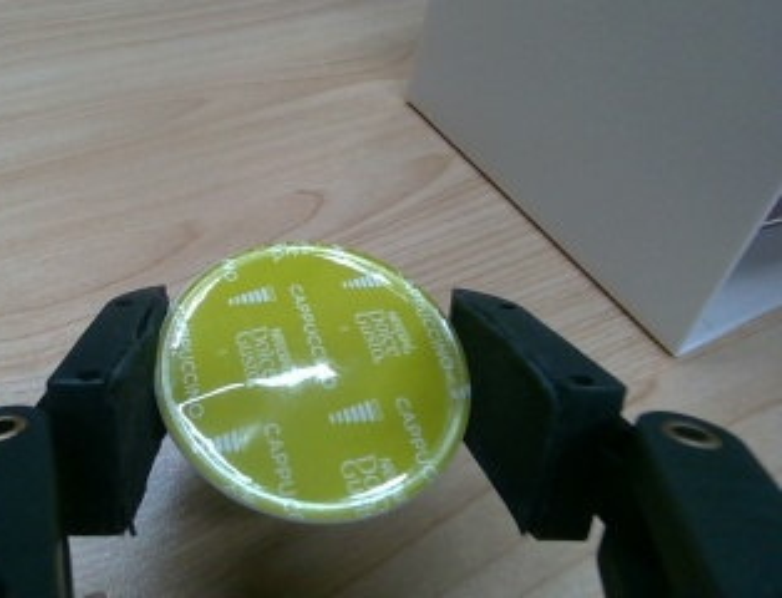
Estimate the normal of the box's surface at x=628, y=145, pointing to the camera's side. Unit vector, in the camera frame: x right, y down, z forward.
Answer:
[-0.82, 0.33, -0.46]
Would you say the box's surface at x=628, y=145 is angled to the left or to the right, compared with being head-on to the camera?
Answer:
To the left
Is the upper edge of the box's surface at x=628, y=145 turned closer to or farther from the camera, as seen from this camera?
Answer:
Closer to the camera
